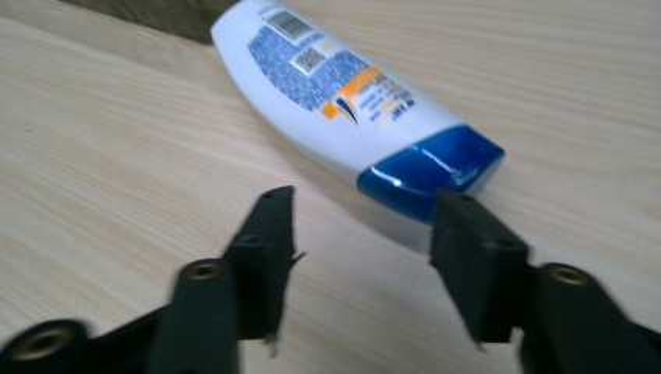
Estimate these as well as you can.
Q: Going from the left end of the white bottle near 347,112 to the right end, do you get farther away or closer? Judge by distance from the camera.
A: Closer
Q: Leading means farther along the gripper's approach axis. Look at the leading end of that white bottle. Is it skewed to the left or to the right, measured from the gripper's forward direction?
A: To the left
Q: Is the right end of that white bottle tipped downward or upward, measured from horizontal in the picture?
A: Downward
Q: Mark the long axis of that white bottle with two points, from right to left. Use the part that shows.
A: 467,202 and 218,16
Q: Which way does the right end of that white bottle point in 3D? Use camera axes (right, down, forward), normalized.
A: (0.68, 0.61, -0.41)
